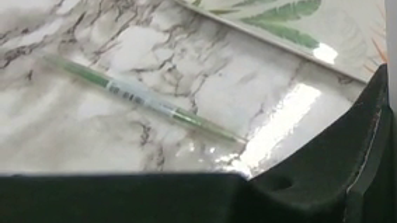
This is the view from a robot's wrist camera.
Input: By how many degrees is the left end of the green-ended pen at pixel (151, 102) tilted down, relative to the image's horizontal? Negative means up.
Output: -24
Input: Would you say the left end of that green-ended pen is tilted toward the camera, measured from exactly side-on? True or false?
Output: False.
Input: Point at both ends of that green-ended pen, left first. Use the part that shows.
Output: (45, 55) and (245, 143)
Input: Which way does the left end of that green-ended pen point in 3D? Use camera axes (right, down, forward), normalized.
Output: x=-0.89, y=-0.45, z=0.10
